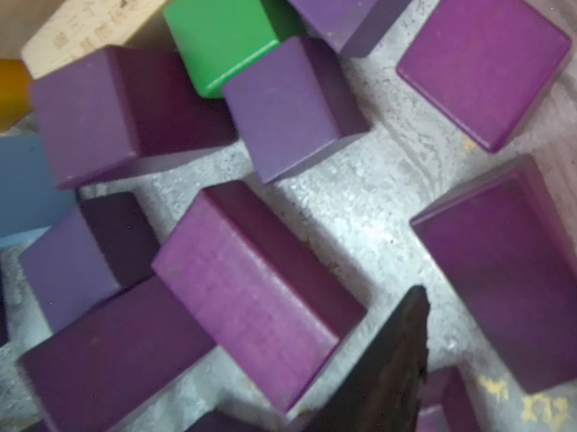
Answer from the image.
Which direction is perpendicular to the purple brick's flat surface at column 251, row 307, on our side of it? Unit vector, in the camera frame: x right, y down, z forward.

[-0.62, 0.22, -0.76]

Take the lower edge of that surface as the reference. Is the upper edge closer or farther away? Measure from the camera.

closer

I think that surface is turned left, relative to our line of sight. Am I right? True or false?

true

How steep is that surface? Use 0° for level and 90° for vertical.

1°

